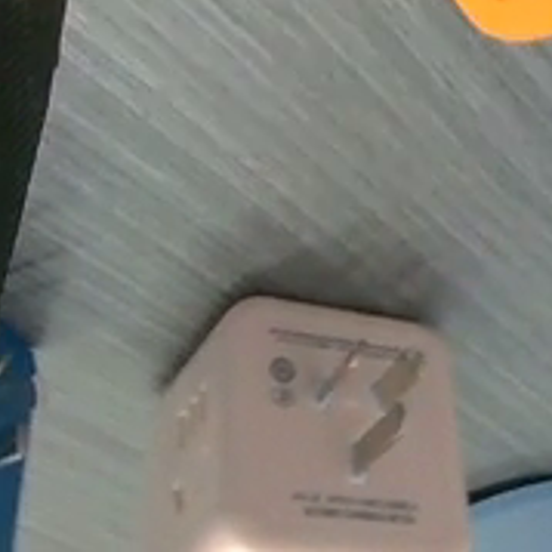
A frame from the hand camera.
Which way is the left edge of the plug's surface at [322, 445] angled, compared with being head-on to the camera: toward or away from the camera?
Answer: Toward the camera.
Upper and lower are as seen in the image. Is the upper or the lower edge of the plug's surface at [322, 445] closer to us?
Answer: The lower edge.
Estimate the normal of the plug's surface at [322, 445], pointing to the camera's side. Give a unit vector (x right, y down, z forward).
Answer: x=0.38, y=-0.51, z=-0.78
